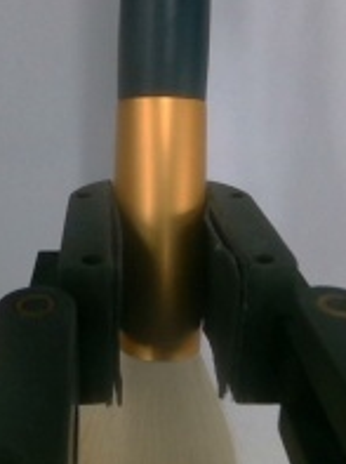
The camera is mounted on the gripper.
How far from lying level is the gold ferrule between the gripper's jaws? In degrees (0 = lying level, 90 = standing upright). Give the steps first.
Ends: upper <164, 97>; lower <160, 360>
Axis, lower to upper (right, down, forward): (0.02, -0.99, -0.15)
Up: (0.01, 0.03, -1.00)
Result: 7 degrees.
